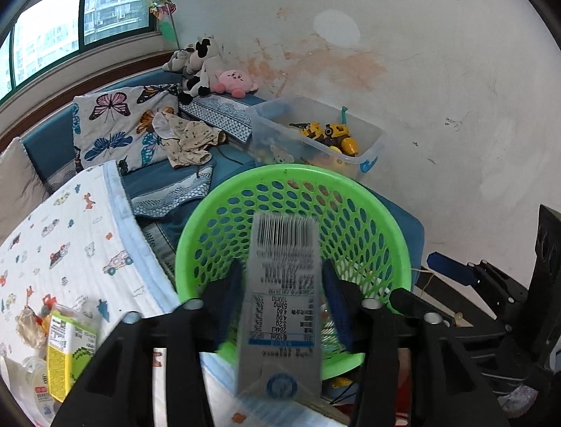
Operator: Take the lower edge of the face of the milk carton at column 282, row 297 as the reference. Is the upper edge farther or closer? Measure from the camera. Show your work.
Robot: Normal (right, down, forward): [0.08, -0.57, -0.82]
Result: farther
